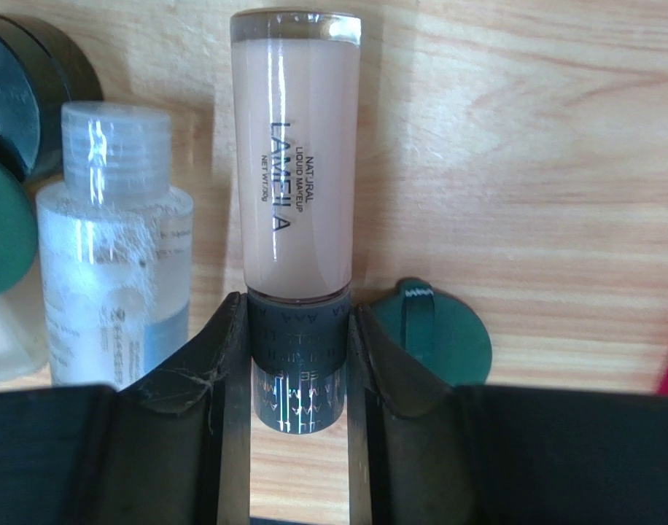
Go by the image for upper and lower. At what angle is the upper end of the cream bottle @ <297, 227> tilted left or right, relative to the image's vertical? 0°.
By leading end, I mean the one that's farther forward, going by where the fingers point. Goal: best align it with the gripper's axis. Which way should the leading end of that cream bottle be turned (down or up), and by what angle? Turn it 58° down.
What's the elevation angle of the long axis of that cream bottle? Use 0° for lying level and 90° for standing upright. 4°.
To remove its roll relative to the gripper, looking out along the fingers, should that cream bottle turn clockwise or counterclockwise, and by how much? Turn it 1° counterclockwise.
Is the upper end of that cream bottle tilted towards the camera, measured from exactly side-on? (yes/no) Yes.
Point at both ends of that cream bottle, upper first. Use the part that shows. <296, 9> and <298, 433>
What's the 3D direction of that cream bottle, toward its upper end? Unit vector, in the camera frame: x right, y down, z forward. (0.02, -0.95, -0.32)
